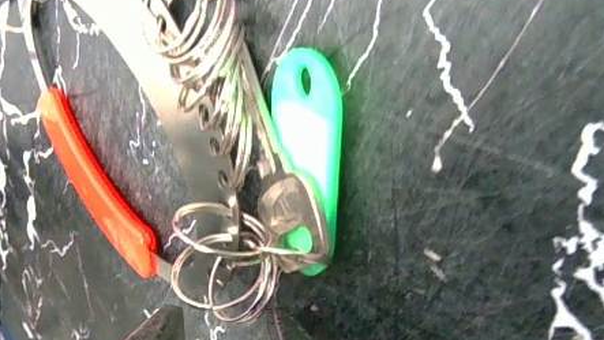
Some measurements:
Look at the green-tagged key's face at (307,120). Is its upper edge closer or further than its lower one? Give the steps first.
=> Normal (right, down, forward): (-0.71, 0.24, -0.66)
Result: closer
